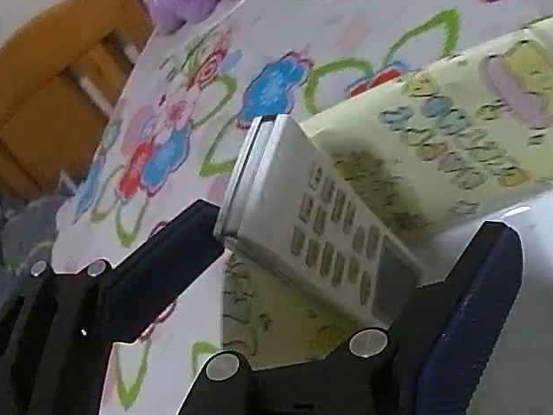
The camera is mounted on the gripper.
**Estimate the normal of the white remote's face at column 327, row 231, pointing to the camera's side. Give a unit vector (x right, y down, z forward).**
x=0.73, y=0.00, z=-0.68

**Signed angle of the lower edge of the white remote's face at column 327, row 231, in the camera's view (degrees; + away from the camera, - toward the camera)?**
0

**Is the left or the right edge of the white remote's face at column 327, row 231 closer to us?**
Left

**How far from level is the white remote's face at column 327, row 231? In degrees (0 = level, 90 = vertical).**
87°

